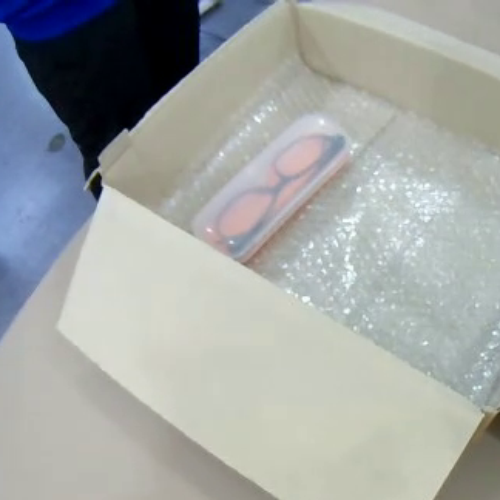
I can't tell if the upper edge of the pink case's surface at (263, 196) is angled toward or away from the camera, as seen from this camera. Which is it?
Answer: away
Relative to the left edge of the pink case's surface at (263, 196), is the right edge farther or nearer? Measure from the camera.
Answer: nearer
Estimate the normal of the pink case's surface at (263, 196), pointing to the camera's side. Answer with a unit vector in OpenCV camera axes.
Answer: [-0.28, -0.48, -0.83]
